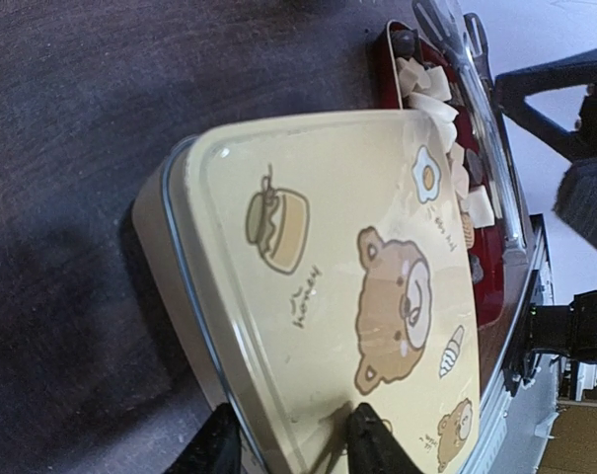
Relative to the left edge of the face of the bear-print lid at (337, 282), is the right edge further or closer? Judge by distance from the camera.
Further

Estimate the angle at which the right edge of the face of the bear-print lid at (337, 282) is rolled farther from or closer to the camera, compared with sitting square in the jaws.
Farther by 37 degrees

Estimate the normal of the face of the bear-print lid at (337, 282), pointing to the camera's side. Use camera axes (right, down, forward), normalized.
[0.61, -0.08, -0.79]

